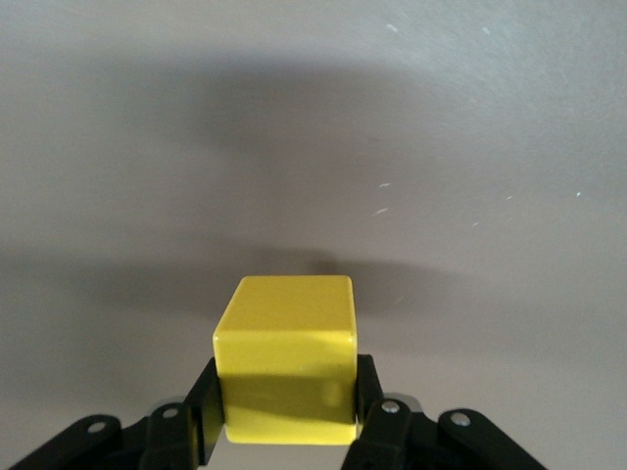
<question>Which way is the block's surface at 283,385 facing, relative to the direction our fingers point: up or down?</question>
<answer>Down.</answer>
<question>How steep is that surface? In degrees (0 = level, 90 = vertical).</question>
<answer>8°.</answer>
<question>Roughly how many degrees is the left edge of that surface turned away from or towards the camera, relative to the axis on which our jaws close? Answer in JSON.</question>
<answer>{"direction": "away", "degrees": 3}</answer>
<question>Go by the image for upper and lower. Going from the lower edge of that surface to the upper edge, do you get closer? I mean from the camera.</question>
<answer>Yes.</answer>
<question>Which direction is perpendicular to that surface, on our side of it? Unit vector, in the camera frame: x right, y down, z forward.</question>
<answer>x=-0.05, y=0.26, z=-0.96</answer>
